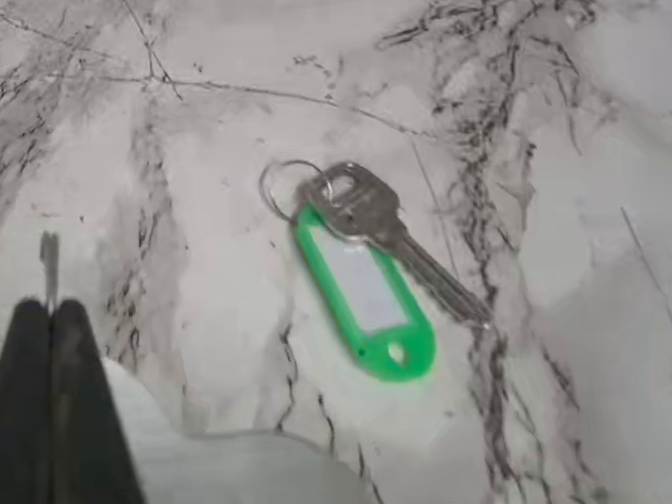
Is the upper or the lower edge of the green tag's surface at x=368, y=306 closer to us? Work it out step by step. Normal (right, down, forward): [0.08, -0.44, -0.89]
Result: lower
